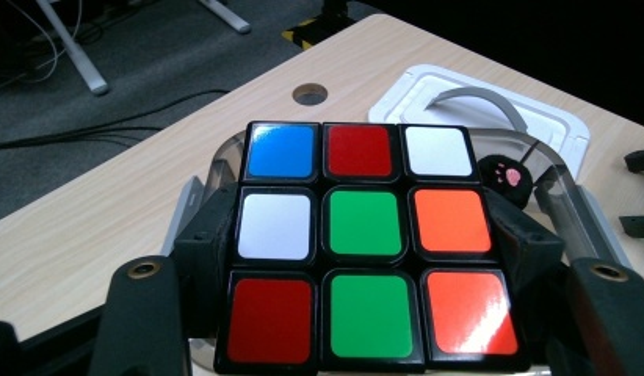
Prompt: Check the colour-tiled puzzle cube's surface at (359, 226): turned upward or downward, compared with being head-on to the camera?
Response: upward

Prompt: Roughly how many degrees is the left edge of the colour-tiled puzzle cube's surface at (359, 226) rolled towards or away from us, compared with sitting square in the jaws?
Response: towards us by 1°

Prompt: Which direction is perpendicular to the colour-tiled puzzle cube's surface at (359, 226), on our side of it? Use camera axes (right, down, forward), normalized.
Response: (0.01, -0.52, -0.85)

